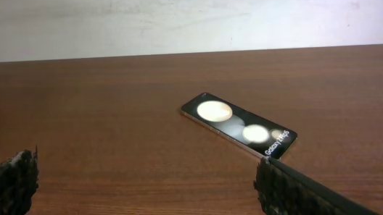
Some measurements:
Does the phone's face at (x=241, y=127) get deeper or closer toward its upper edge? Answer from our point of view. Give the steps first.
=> Normal (right, down, forward): (-0.02, -0.79, -0.61)
Result: deeper
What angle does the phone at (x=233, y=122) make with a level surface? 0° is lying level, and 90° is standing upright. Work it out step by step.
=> Ends: right (x=290, y=151); left (x=185, y=98)
Axis, left to right (right, down, forward): (0.75, 0.39, -0.54)
Up: (-0.01, -0.80, -0.59)
Result: 0°
